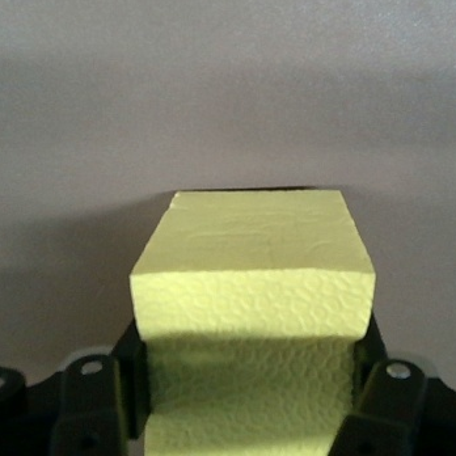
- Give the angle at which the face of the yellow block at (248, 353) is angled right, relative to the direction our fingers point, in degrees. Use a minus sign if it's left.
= 4
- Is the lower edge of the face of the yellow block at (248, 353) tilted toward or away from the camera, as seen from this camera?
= Away from the camera
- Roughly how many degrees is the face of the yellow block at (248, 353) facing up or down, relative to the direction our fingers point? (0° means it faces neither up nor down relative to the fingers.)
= Down by 8 degrees
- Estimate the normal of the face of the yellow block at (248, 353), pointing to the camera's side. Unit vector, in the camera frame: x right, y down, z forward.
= x=-0.04, y=0.37, z=-0.93
